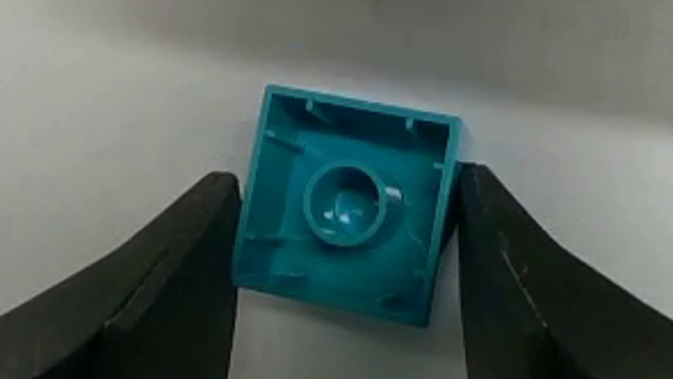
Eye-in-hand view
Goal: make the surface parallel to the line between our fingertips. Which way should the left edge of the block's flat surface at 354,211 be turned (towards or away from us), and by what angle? turn it towards us by 4°
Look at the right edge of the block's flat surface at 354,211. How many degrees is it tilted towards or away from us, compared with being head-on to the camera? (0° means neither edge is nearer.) towards by 7°
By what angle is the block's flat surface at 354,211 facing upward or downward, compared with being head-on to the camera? up by 12°
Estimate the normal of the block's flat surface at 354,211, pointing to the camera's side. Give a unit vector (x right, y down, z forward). x=-0.13, y=-0.22, z=-0.97
